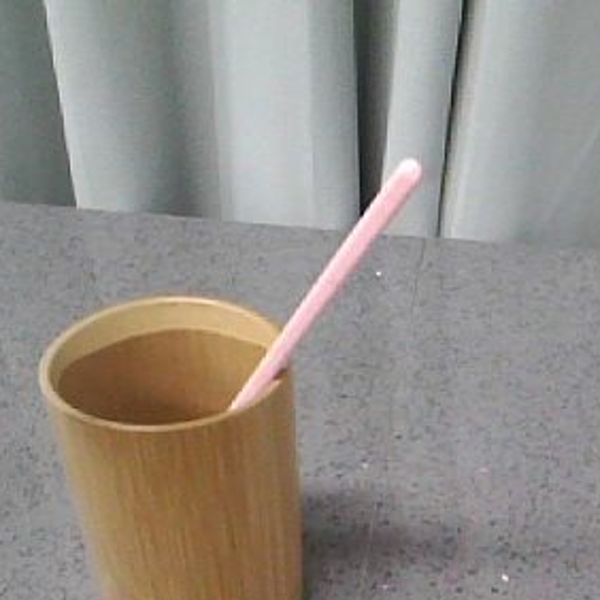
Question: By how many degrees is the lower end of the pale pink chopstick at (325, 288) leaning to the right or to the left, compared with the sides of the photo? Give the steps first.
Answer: Ends: lower (236, 412); upper (416, 162)
Result: 36 deg to the left

